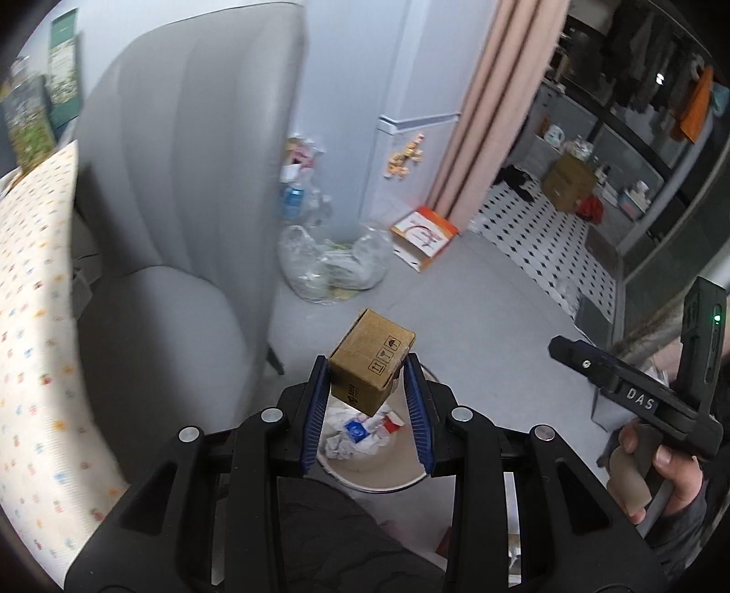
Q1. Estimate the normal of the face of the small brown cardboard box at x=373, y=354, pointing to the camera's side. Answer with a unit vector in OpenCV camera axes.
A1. [0.13, -0.57, -0.81]

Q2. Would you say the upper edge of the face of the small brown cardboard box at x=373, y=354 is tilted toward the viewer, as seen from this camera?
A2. nope

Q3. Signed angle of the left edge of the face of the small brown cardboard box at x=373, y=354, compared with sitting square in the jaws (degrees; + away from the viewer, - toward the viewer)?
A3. -7

